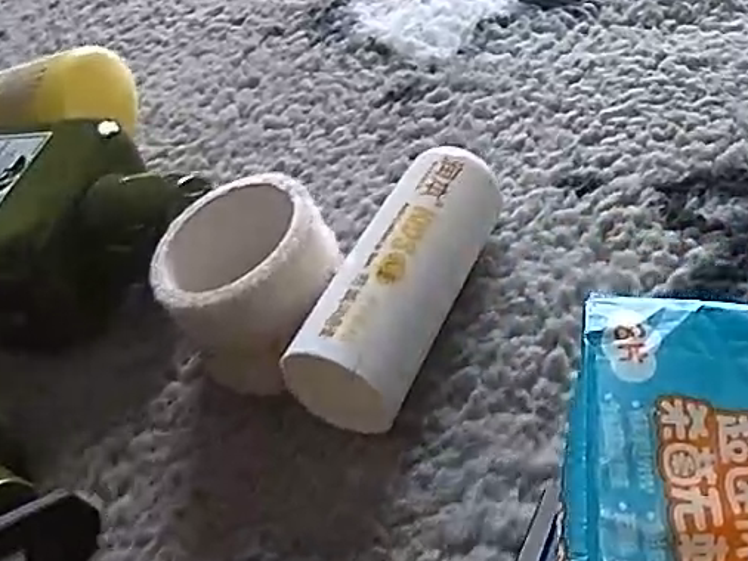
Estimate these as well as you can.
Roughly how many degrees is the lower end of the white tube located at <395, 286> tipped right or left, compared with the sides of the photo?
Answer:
left by 31 deg
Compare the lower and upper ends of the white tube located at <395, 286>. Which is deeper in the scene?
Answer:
upper
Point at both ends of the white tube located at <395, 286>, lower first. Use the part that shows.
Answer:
<320, 418> and <476, 156>
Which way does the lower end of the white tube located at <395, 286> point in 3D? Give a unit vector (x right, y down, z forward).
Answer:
[-0.46, 0.72, -0.52]
